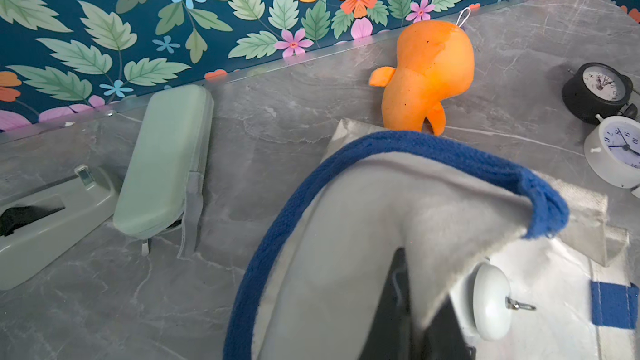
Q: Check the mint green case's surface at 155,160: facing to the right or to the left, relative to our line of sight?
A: Left.
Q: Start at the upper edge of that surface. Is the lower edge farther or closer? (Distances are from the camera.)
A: Closer.
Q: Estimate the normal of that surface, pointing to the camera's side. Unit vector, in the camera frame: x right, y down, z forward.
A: [-0.31, -0.30, -0.90]
